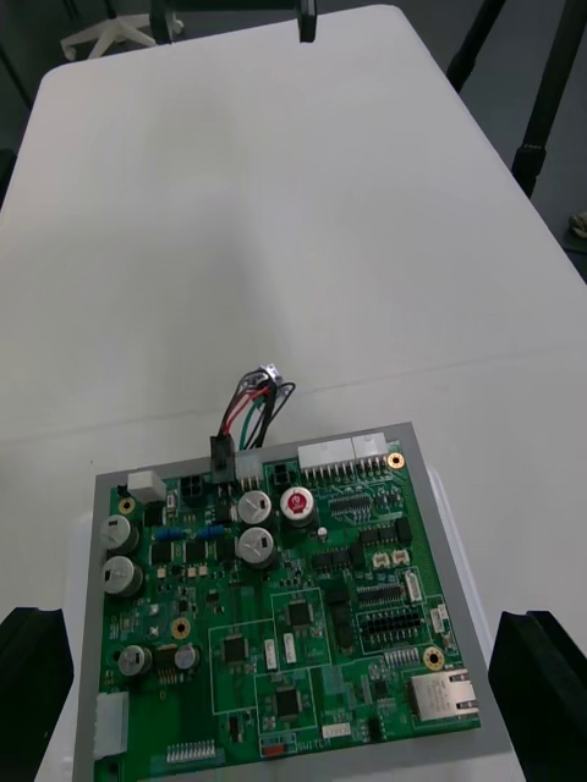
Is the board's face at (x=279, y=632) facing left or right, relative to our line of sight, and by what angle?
left by 7 degrees
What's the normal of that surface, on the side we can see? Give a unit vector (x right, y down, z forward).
x=-0.10, y=-0.51, z=-0.85
